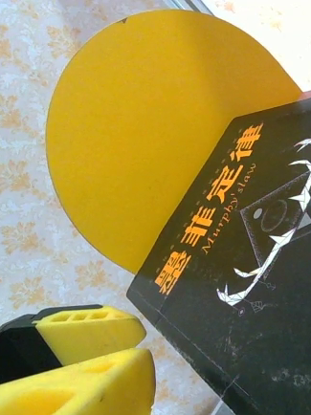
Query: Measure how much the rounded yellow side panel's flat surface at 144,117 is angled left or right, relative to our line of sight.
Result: 12 degrees right
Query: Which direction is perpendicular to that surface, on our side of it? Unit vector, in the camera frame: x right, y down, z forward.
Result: [0.23, 0.13, -0.96]
